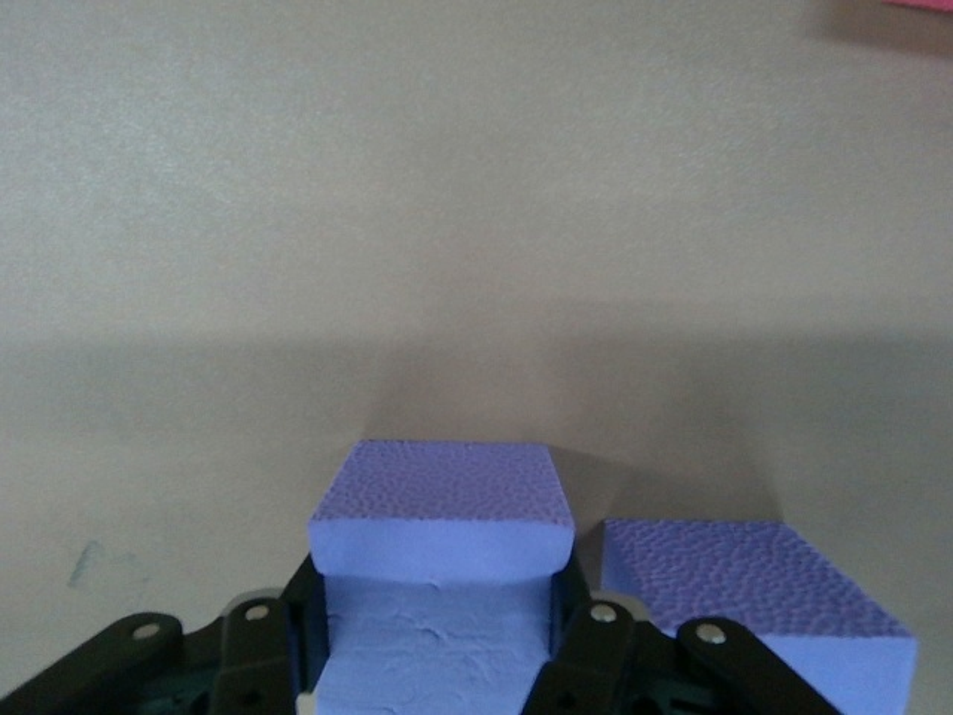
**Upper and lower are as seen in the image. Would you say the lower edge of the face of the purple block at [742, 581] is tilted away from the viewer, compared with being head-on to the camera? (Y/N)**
N

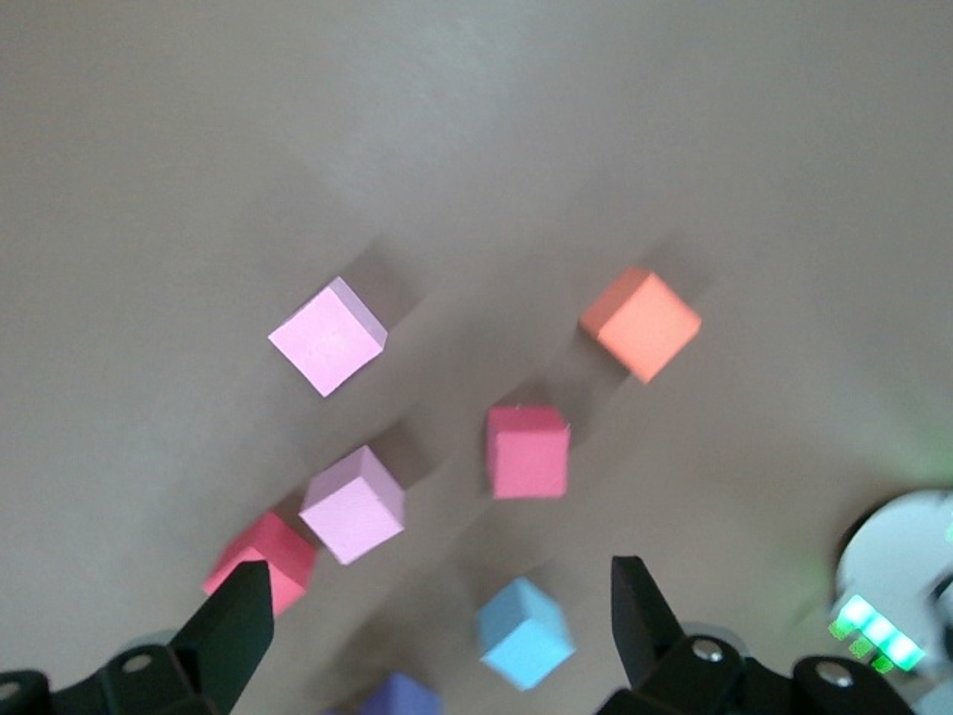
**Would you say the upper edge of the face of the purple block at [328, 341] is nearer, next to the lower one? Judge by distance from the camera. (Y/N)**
Y

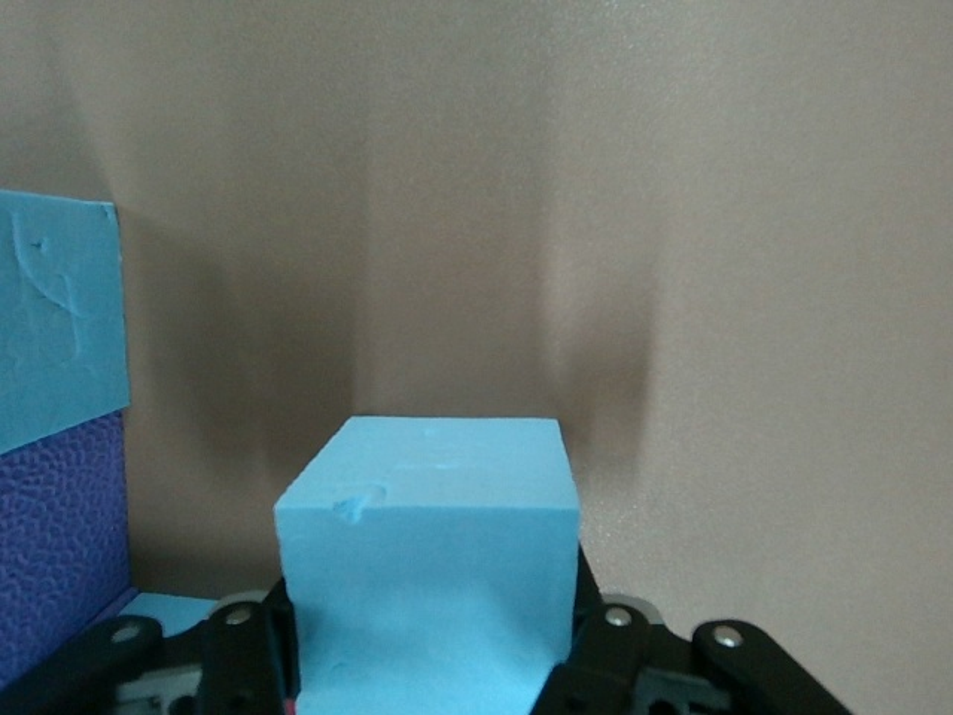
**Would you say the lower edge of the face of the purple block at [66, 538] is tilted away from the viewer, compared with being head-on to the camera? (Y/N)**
Y

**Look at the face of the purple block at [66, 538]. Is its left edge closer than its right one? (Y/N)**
Y

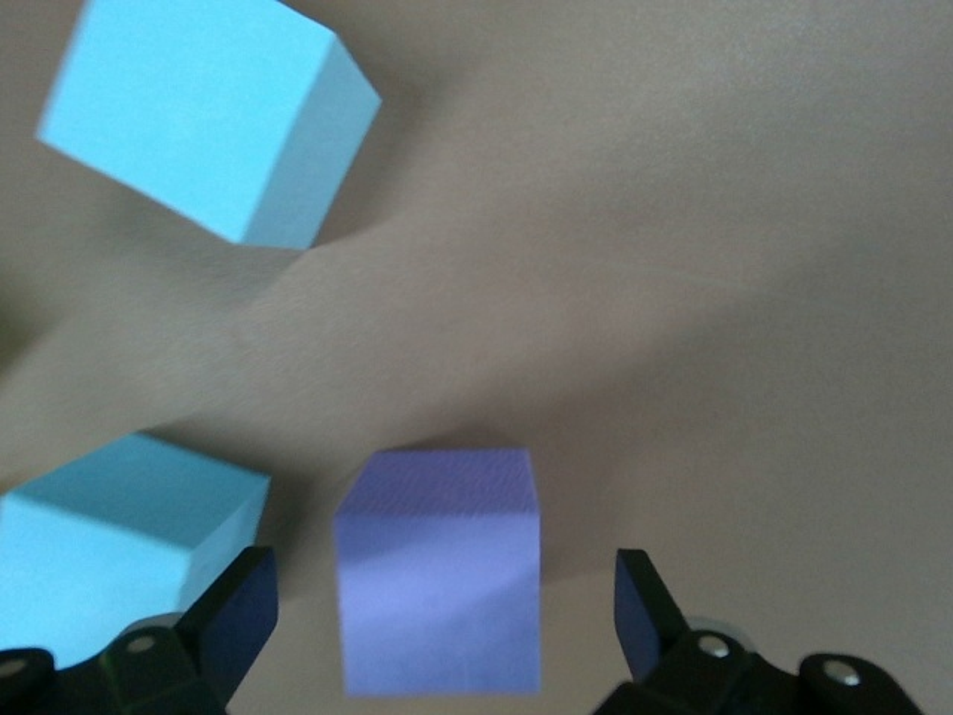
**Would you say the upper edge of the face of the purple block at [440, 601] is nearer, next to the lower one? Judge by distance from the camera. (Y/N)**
Y

